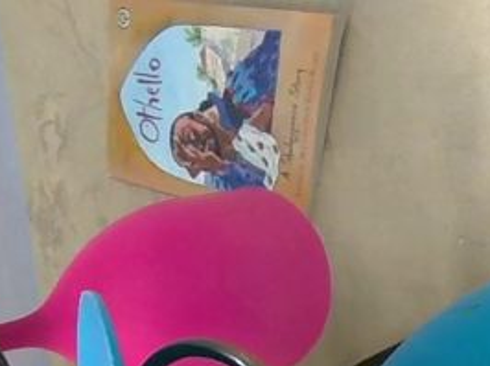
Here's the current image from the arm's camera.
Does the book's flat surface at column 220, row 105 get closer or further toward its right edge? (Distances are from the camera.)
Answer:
closer
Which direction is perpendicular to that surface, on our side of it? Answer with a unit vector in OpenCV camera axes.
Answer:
[-0.63, 0.09, -0.77]
